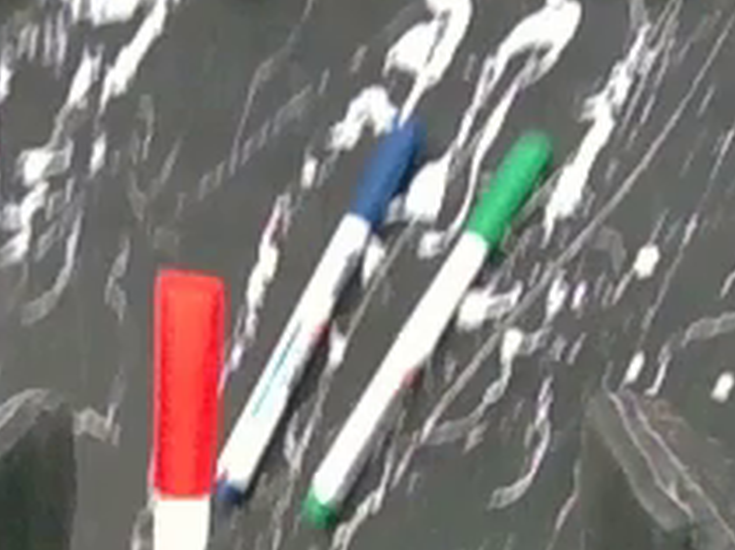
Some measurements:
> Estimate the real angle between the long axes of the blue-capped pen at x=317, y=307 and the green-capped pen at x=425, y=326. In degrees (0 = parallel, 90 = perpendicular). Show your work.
Ends: upper x=415, y=119; lower x=218, y=498
Axis, lower to upper (right, down, forward): (0.43, -0.85, 0.31)
Other ends: upper x=543, y=136; lower x=305, y=517
Other axis, lower to upper: (0.53, -0.81, 0.25)
Result: 7°
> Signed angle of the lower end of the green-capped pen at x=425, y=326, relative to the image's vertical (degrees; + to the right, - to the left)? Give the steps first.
Ends: lower x=305, y=517; upper x=543, y=136
Result: -32
